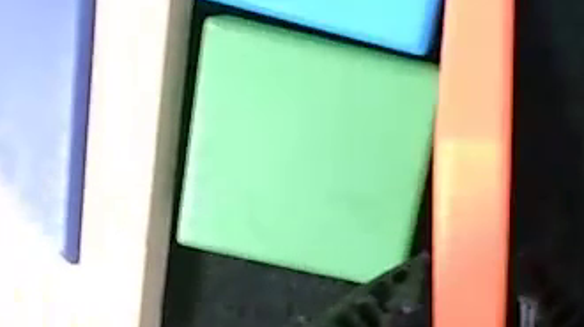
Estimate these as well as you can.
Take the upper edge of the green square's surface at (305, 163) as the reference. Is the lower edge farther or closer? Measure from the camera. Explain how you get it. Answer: Normal (right, down, forward): (-0.26, 0.27, -0.93)
Result: farther
